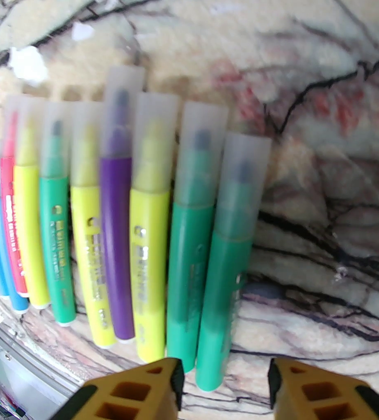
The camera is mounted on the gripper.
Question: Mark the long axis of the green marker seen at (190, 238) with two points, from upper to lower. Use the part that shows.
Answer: (209, 104) and (178, 371)

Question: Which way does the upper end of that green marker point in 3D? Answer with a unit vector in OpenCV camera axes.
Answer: [0.11, -0.95, -0.29]

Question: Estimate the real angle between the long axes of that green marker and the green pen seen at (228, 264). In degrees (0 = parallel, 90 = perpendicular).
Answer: 1 degree.

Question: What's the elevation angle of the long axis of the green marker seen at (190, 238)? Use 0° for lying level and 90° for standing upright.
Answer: 3 degrees.

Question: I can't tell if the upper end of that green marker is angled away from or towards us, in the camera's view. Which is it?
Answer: Towards us.

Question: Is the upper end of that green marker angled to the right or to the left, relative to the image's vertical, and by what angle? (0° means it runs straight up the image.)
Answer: 7 degrees to the right.

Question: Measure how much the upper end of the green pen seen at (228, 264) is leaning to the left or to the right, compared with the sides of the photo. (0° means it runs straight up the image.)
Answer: 10 degrees to the right.

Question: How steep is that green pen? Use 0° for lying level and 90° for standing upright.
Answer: 2 degrees.

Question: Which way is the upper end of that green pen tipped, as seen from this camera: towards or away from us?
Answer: Towards us.

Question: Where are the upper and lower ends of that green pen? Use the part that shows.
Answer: (249, 134) and (205, 390)

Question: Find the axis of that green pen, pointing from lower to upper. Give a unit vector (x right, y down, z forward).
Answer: [0.10, -0.94, -0.31]

